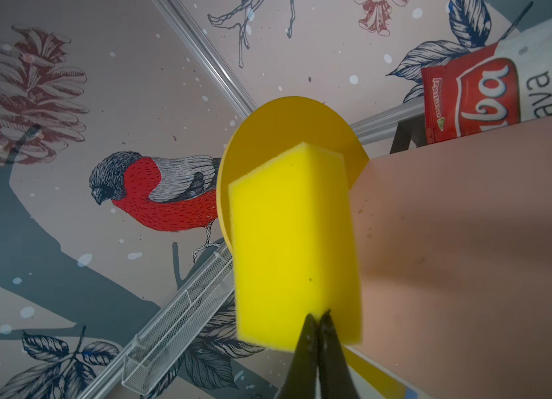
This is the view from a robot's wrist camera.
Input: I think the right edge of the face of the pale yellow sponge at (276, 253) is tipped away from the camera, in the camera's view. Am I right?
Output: No
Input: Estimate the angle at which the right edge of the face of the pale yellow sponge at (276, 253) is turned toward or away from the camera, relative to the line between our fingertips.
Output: Toward by 40°
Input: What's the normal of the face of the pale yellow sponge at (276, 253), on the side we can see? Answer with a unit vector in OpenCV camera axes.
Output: x=-0.77, y=-0.02, z=-0.64
